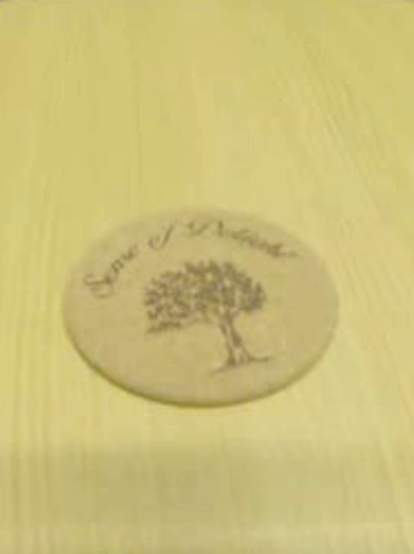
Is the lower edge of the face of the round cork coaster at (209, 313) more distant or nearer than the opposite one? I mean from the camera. nearer
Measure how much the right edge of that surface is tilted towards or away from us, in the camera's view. 1 deg towards us
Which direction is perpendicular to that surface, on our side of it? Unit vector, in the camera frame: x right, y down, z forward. x=-0.02, y=-0.70, z=-0.72
